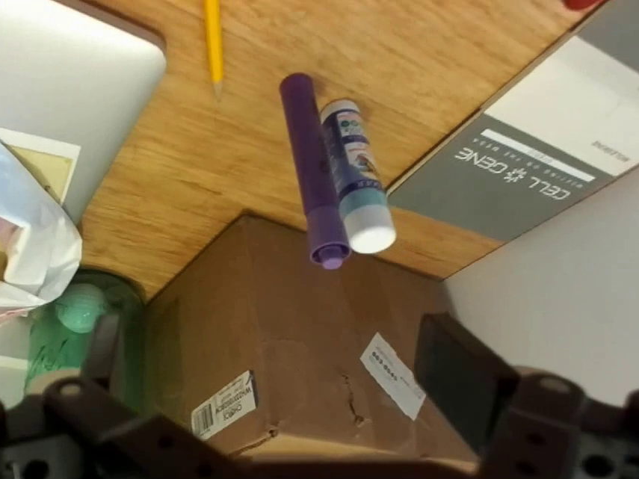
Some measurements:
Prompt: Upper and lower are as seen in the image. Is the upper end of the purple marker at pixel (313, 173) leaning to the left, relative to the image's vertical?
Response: yes

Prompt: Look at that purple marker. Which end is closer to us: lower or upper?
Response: the lower end

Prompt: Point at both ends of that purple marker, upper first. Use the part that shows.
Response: (292, 74) and (334, 269)

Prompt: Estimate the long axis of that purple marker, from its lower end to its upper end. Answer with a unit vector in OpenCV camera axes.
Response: [-0.16, -0.82, 0.55]

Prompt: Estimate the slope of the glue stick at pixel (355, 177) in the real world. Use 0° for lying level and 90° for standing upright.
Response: 85°

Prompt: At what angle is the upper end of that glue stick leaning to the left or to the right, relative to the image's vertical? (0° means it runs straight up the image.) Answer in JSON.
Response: {"direction": "left", "degrees": 16}

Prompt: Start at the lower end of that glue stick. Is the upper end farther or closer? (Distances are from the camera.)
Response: farther

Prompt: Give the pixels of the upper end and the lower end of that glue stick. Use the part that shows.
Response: (334, 101) and (377, 252)

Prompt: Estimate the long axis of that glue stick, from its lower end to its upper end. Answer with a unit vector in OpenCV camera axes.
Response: [-0.19, -0.84, 0.52]

